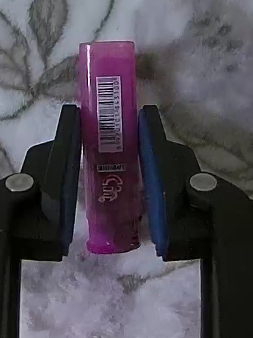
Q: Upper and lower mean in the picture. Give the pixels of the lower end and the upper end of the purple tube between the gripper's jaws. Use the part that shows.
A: (116, 253) and (103, 41)
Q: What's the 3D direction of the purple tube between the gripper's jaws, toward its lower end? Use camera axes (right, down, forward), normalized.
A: x=0.06, y=0.96, z=0.29
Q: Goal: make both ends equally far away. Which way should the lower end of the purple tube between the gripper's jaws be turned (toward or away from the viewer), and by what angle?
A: turn it 15 deg toward the viewer
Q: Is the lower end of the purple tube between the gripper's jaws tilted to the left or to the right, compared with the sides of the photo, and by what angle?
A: 4 deg right
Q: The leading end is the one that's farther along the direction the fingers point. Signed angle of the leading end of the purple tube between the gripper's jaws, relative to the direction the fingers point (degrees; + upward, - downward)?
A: 68
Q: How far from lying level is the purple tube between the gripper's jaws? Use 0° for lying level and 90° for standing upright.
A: 10 deg
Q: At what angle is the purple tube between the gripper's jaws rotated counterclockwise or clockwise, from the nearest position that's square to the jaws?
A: 4 deg CCW
